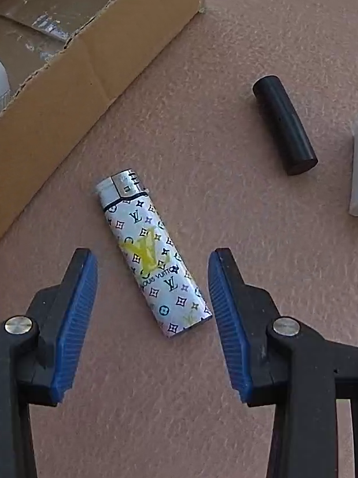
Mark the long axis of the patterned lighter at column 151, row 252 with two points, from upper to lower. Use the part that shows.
column 113, row 175 and column 190, row 327
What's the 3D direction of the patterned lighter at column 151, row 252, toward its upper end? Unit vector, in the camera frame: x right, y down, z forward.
(-0.46, -0.86, 0.23)
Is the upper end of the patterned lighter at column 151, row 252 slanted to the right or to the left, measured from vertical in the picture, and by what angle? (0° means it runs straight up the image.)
Left by 27°
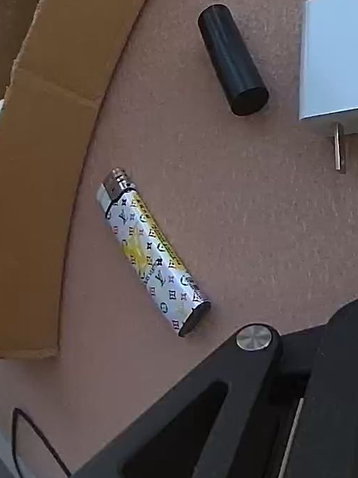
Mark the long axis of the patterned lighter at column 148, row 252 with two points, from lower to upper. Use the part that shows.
column 198, row 326 and column 106, row 174
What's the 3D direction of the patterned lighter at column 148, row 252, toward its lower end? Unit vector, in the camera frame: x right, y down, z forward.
(0.50, 0.70, -0.51)
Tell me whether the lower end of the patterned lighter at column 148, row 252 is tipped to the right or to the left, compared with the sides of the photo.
Right
